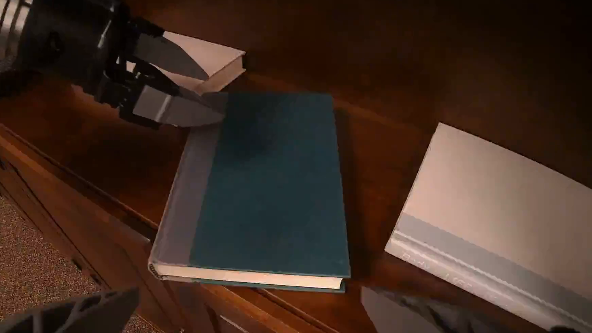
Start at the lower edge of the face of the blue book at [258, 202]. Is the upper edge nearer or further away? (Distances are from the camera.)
further away
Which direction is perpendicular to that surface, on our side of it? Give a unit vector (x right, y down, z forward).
[0.06, -0.71, -0.71]
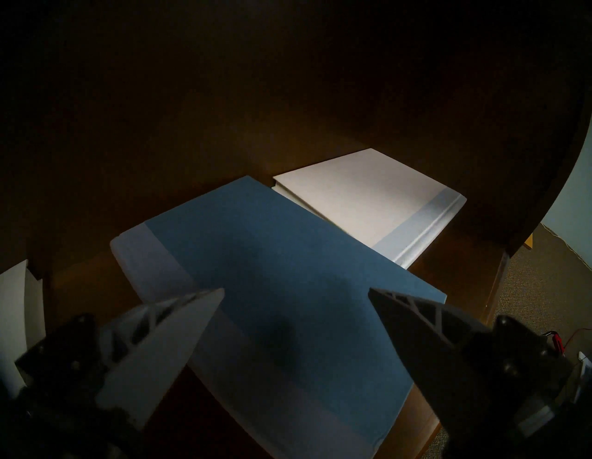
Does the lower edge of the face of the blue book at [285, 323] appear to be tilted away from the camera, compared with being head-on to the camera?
no
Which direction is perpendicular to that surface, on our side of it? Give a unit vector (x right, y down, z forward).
[0.11, -0.73, -0.68]
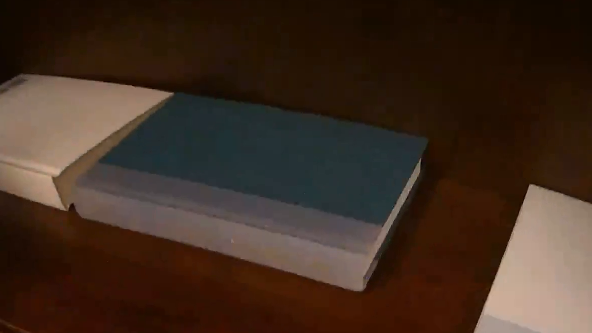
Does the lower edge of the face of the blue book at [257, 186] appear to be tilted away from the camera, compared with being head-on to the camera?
no
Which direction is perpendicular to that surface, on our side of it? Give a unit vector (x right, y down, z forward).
[-0.04, -0.86, -0.51]
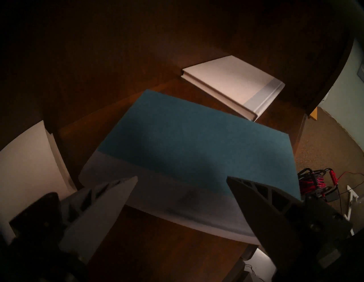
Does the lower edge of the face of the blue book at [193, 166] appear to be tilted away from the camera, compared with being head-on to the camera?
no
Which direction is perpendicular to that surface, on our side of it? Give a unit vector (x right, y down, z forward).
[0.14, -0.59, -0.79]
